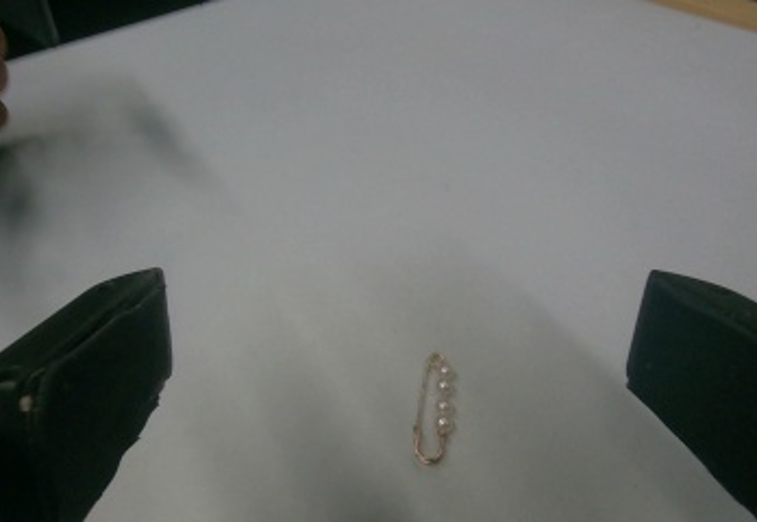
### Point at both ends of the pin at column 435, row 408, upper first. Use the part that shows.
column 443, row 354 and column 428, row 464

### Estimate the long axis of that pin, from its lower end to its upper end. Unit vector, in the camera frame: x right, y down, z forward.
(0.20, -0.75, 0.63)

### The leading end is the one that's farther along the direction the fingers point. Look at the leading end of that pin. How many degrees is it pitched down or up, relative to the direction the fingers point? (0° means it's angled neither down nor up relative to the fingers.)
up by 32°

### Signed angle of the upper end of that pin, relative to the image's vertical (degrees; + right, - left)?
8

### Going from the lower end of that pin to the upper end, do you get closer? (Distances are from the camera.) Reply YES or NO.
NO

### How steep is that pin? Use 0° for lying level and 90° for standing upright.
0°

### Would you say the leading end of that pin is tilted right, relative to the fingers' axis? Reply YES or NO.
YES

